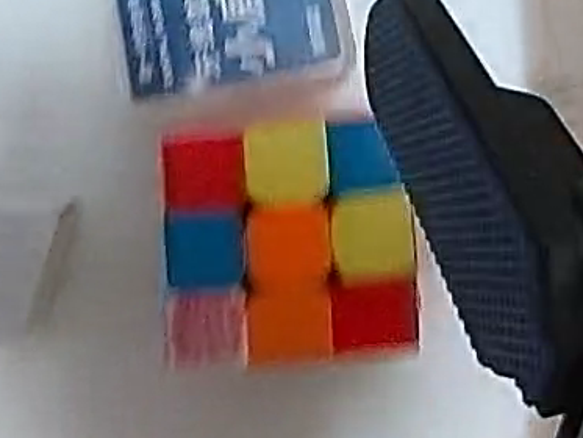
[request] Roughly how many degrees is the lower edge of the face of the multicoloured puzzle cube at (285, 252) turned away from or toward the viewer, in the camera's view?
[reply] 4° away
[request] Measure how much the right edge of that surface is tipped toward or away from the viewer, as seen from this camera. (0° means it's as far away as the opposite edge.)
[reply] 3° toward
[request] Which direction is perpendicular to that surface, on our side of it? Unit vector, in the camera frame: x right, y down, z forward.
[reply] [-0.05, 0.03, -1.00]
